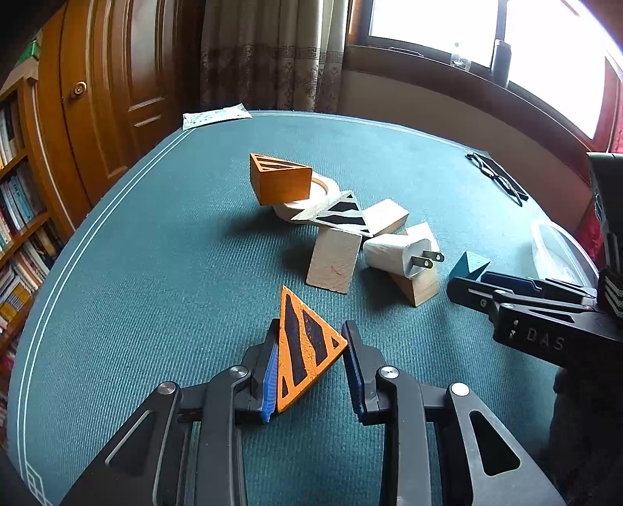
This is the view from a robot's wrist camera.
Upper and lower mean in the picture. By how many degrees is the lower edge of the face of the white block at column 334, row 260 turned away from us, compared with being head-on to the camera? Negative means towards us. 3
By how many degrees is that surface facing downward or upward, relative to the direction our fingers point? 11° upward
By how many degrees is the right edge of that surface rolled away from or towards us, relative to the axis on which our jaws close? 6° towards us
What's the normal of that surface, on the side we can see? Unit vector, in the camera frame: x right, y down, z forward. x=-0.09, y=0.03, z=-1.00
